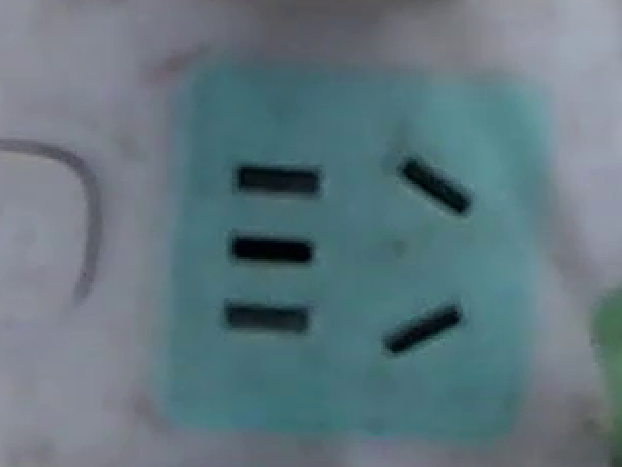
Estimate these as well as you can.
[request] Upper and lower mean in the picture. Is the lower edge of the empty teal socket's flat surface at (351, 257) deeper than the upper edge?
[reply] yep
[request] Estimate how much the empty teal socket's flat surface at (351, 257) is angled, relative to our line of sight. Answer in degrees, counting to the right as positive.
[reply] 8
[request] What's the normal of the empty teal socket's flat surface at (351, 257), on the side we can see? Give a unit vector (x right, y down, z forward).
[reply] [0.11, 0.14, -0.98]
